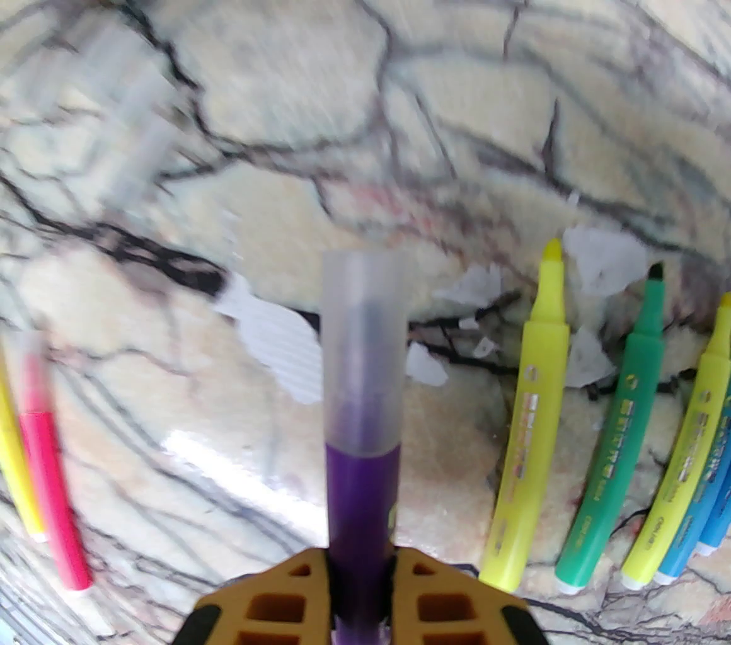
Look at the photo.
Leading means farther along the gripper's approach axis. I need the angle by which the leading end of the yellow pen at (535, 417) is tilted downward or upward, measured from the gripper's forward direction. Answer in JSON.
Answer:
{"direction": "up", "degrees": 63}
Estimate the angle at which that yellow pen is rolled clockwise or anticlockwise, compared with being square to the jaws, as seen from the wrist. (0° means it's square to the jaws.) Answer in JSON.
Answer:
{"direction": "clockwise", "degrees": 8}
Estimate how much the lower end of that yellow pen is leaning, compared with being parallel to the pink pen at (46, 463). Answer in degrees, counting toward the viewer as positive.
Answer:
2
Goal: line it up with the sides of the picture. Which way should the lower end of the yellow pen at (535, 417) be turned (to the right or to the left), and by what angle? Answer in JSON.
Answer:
{"turn": "right", "degrees": 10}
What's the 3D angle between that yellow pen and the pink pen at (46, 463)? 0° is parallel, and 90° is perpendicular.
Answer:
10 deg
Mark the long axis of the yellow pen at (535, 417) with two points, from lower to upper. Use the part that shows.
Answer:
(493, 589) and (553, 238)
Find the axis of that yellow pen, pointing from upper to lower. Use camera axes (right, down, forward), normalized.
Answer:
[-0.11, 0.99, 0.00]
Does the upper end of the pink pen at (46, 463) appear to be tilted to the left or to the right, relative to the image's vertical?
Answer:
left
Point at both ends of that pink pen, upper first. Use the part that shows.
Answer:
(33, 331) and (81, 589)
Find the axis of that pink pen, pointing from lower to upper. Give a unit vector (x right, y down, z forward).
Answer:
[-0.05, -1.00, 0.05]
